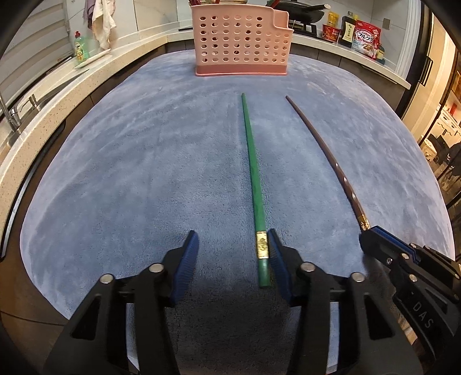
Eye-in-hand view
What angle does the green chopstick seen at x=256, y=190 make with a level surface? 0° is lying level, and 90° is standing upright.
0 deg
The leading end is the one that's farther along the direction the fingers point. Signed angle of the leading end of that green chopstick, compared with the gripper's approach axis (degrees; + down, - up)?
-41
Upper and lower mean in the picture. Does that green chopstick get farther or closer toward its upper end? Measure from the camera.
Farther
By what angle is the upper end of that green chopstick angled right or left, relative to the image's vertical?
7 deg left
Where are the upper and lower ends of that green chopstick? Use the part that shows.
x=242, y=93 and x=265, y=287
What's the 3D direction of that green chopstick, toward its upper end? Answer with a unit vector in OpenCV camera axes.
(-0.02, -0.84, 0.55)
